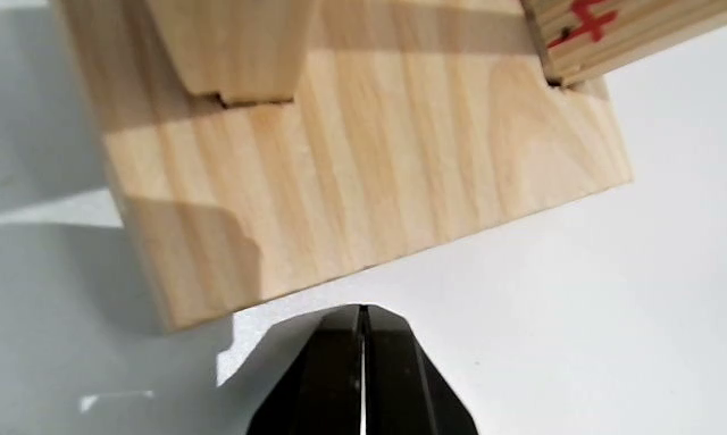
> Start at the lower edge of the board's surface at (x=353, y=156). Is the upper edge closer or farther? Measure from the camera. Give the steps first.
Normal (right, down, forward): [0.42, -0.25, -0.87]
Result: farther
